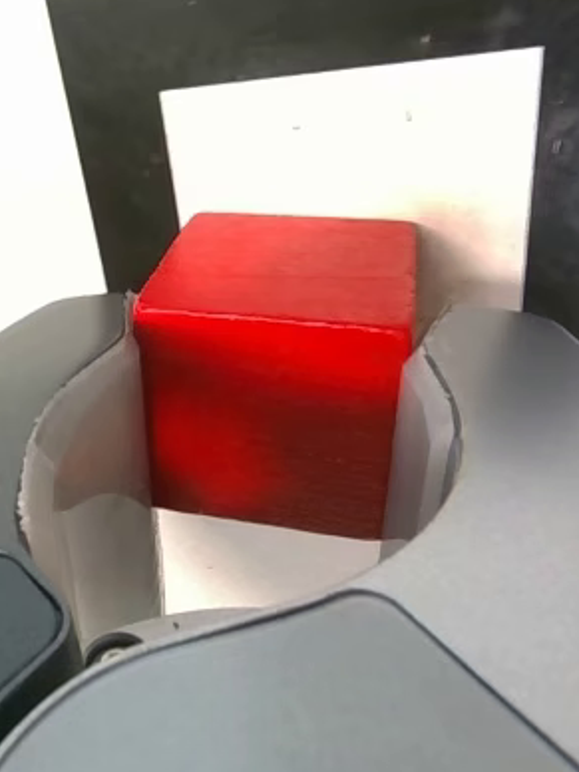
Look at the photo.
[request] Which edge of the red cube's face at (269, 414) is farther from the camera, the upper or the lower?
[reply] Lower.
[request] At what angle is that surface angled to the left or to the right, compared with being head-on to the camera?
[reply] Left by 10°.
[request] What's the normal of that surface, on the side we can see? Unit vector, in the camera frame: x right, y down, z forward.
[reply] x=-0.12, y=0.47, z=-0.87
